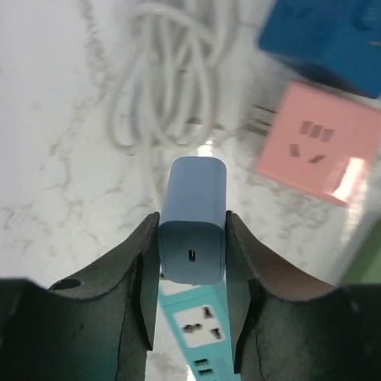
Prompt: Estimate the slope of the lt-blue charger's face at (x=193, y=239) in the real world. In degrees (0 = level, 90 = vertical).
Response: 22°.

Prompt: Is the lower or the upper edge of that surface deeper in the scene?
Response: The lower edge.

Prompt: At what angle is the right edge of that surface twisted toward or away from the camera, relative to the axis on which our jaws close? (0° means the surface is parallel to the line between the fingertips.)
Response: Toward the camera by 2°.

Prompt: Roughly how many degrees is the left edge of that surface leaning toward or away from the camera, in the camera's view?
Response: Away from the camera by 4°.

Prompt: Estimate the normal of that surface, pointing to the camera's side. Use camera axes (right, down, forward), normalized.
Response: (-0.06, 0.56, -0.83)

